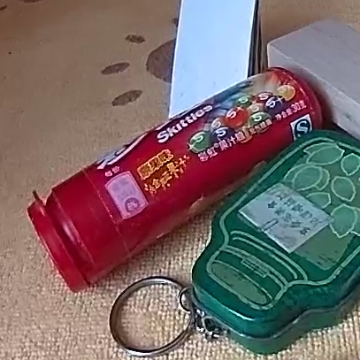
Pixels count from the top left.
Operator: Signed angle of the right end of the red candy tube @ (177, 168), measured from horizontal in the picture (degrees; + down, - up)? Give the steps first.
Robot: Ends: right (310, 85); left (51, 260)
Result: -34
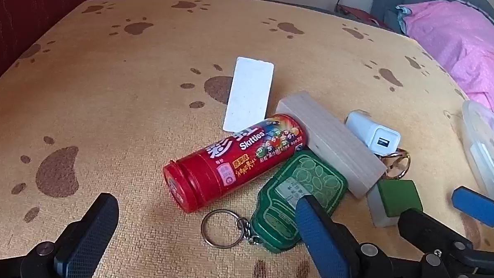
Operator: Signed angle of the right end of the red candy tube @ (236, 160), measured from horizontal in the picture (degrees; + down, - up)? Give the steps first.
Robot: Ends: right (300, 125); left (171, 193)
Result: -28
